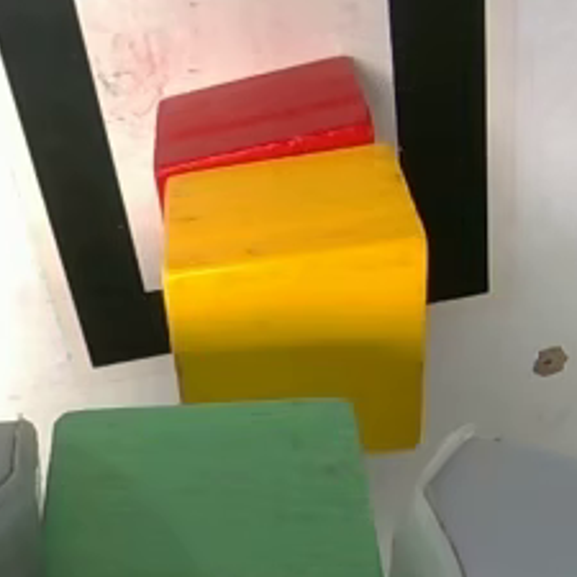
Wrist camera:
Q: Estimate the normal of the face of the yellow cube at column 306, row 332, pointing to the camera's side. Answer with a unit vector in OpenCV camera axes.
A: [0.04, 0.40, -0.91]
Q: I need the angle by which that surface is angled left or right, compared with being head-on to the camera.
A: Right by 4 deg.
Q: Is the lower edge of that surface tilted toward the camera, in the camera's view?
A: No.
